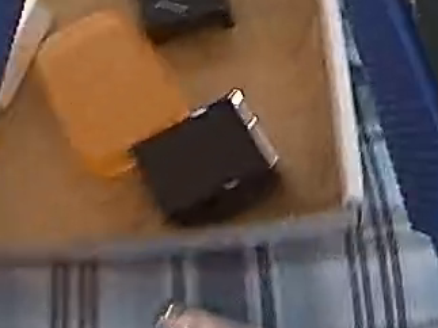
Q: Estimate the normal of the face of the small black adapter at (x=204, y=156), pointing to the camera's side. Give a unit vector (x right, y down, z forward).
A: (-0.20, -0.27, -0.94)
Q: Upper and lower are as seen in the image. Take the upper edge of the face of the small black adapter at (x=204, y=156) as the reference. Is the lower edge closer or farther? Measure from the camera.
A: Closer
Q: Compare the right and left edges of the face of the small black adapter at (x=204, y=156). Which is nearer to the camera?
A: Right
